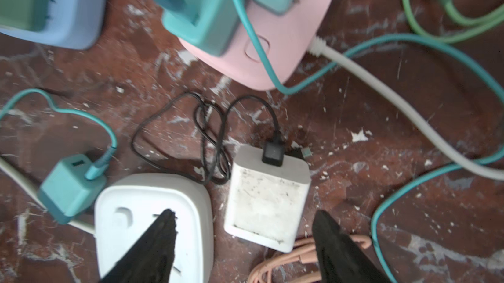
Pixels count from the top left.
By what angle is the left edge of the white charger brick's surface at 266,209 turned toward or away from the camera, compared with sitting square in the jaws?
away from the camera by 13°
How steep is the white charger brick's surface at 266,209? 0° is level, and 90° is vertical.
8°
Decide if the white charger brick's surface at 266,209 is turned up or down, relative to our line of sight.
down
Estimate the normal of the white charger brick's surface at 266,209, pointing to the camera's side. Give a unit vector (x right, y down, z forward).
x=-0.17, y=0.36, z=-0.92
